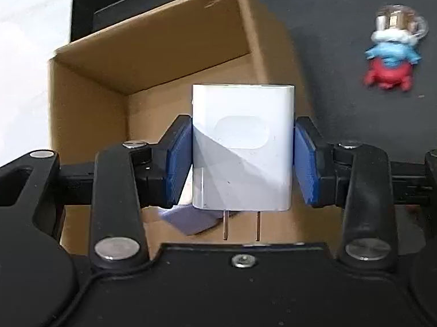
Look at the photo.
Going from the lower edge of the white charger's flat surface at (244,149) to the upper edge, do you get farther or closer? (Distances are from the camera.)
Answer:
closer
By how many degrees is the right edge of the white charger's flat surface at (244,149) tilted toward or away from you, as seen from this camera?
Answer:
3 degrees toward
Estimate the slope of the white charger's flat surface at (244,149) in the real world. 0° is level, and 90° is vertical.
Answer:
26 degrees
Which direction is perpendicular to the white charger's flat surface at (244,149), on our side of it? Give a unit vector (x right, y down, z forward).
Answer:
[-0.12, 0.21, -0.97]
